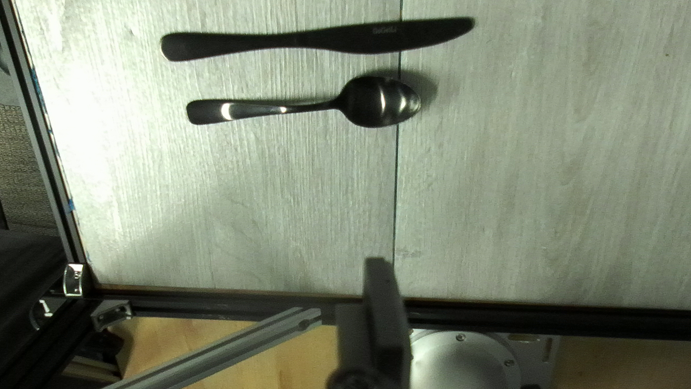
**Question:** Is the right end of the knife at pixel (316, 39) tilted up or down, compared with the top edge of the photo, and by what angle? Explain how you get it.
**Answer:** Ends: right (472, 32); left (161, 47)
Result: 3 deg up.

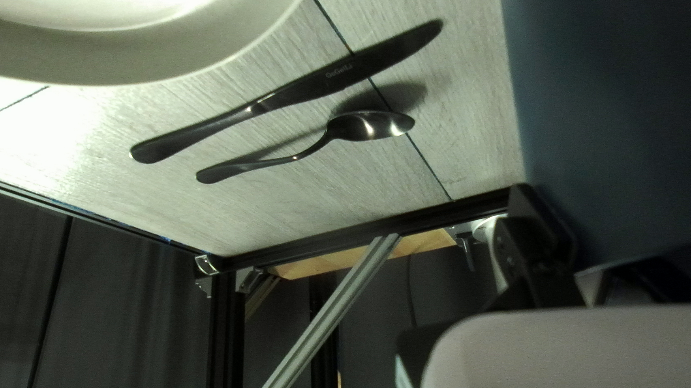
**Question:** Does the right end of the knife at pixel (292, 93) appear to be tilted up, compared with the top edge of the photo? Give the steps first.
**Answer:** Ends: right (444, 31); left (132, 158)
Result: Yes.

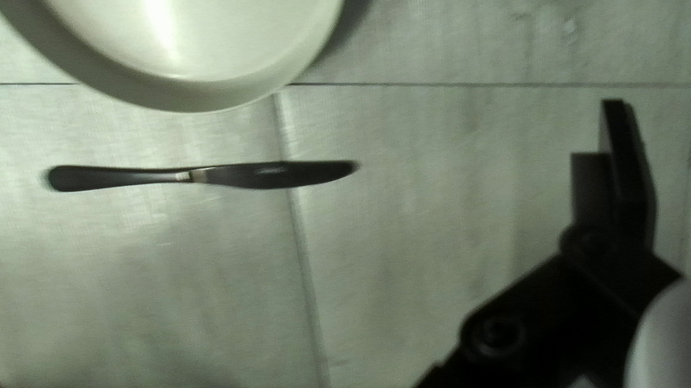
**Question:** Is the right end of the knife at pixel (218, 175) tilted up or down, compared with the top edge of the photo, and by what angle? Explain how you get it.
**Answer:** Ends: right (358, 173); left (46, 178)
Result: 1 deg up.

